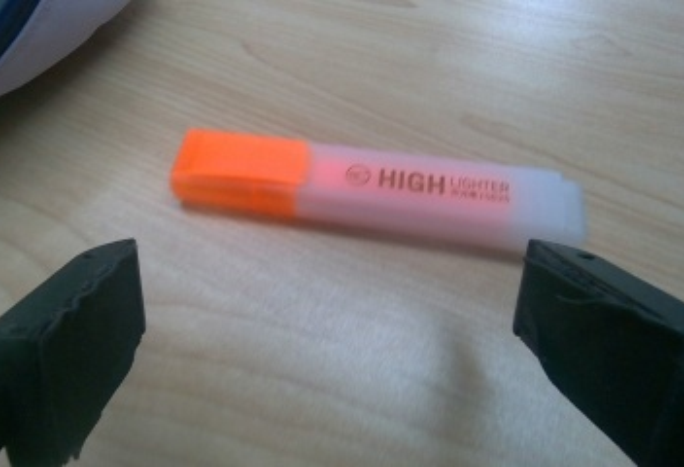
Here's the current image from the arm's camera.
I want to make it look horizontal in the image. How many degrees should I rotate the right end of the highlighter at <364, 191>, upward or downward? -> Turn it 8 degrees up
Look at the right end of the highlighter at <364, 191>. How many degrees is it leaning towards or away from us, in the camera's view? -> 0 degrees
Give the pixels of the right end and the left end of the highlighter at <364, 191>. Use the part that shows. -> <585, 222> and <172, 165>
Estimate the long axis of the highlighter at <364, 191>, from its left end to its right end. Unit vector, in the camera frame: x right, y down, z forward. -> x=0.99, y=0.15, z=-0.03
